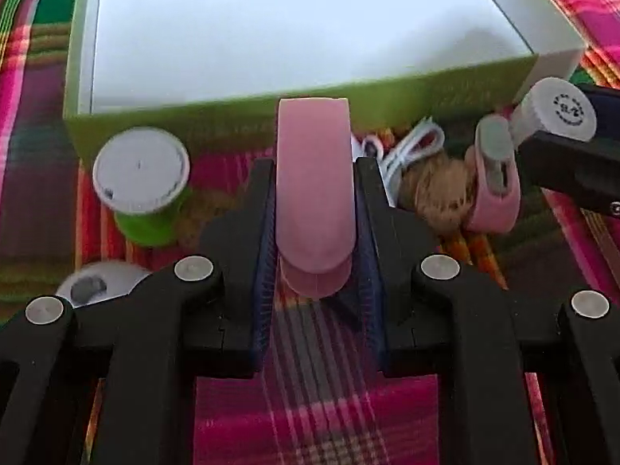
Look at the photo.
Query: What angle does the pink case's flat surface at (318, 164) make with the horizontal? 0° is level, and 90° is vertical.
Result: 8°
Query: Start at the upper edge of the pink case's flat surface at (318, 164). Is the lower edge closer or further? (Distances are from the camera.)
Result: closer
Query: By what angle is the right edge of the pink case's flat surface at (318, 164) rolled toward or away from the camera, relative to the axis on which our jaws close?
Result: 1° toward
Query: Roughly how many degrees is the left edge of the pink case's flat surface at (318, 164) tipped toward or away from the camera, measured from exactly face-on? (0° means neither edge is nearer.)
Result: 1° toward
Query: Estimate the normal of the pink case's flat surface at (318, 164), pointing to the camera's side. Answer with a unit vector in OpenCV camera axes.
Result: (-0.01, -0.32, -0.95)
